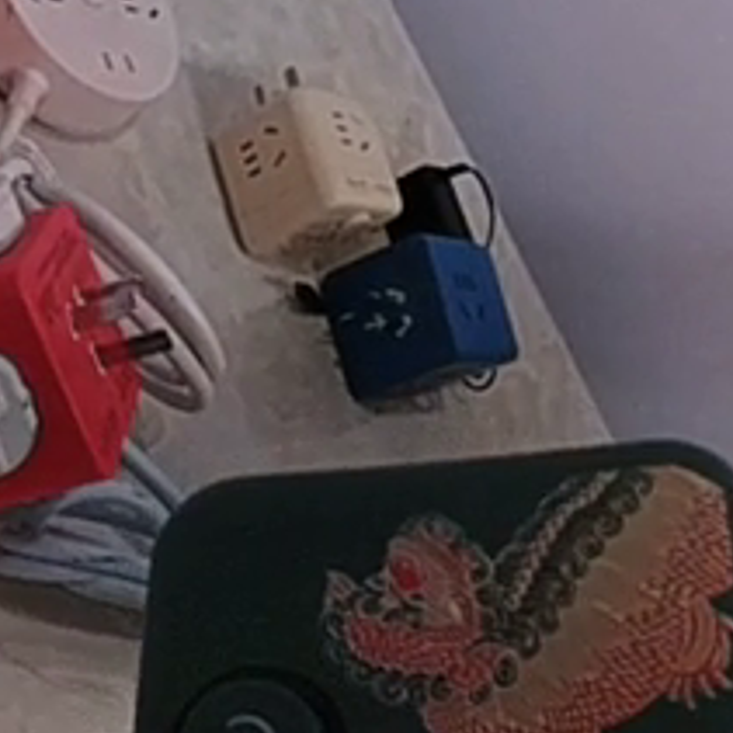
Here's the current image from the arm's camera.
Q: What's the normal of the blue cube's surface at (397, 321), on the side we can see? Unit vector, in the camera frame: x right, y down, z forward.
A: (-0.48, 0.16, -0.86)
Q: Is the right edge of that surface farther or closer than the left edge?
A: closer
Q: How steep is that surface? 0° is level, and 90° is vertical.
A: 89 degrees
